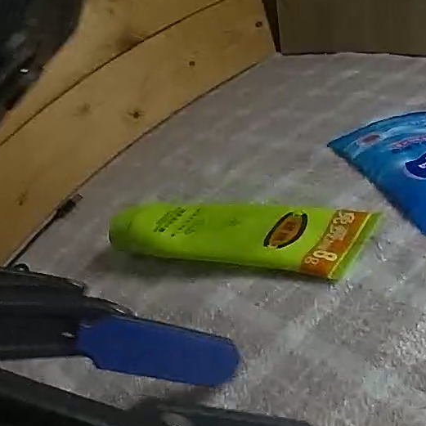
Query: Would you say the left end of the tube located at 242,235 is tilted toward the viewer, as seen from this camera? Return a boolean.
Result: False
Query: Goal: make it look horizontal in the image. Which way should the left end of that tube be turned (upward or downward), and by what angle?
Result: Turn it down by 5°
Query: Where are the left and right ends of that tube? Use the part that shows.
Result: 109,230 and 375,252
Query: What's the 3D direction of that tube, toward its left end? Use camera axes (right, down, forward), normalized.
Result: x=-0.80, y=-0.07, z=0.60
